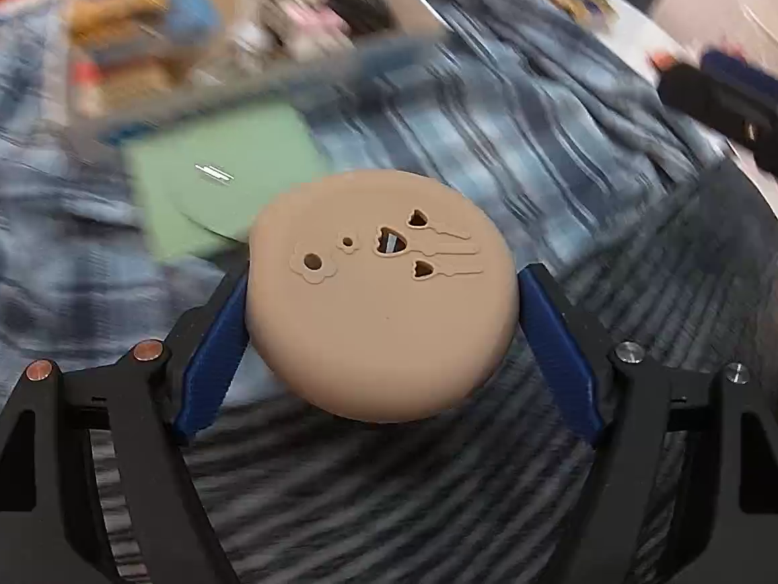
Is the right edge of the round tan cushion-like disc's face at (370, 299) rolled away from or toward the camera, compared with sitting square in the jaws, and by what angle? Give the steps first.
Normal (right, down, forward): (0.11, -0.47, -0.87)
Line between the fingertips: (1.00, 0.00, 0.02)
Result: Away by 5 degrees.

